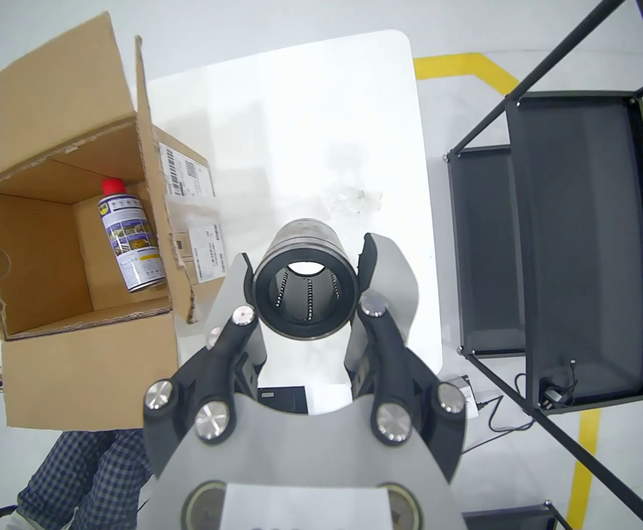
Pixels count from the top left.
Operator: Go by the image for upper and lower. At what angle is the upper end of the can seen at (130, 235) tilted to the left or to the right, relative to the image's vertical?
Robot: 21 degrees left
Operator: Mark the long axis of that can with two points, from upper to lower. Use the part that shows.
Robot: (110, 178) and (150, 286)
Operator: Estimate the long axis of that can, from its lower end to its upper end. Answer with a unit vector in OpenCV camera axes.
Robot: [-0.37, -0.93, -0.05]
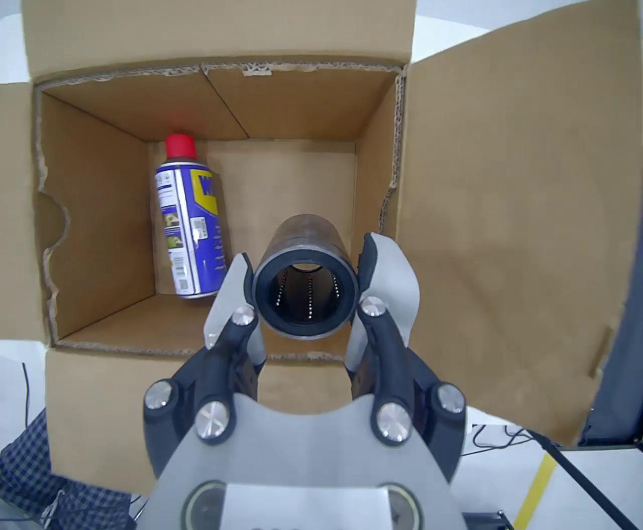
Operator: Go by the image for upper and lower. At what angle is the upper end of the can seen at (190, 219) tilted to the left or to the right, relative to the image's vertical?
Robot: 8 degrees left
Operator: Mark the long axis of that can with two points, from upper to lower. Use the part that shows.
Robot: (179, 133) and (202, 297)
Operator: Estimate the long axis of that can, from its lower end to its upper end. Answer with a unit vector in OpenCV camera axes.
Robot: [-0.09, -0.98, -0.16]
